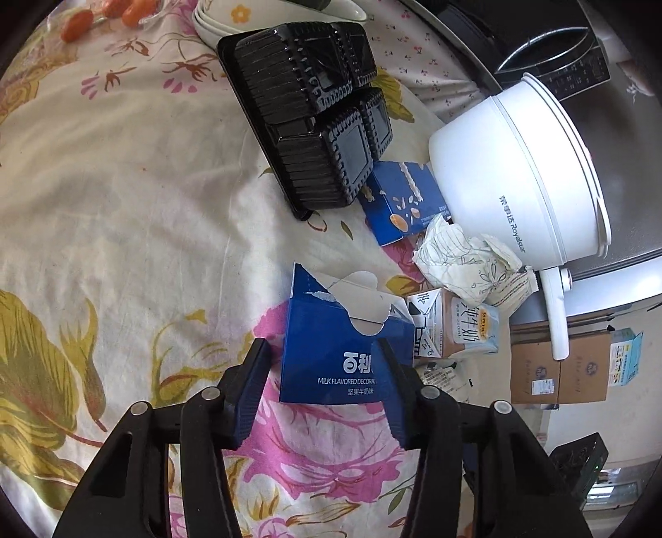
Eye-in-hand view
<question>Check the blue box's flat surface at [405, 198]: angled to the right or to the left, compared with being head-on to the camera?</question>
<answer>Right</answer>
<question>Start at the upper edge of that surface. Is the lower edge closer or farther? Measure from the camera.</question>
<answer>Closer</answer>
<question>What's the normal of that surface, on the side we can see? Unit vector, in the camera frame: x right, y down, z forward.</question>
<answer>(0.55, -0.24, -0.80)</answer>
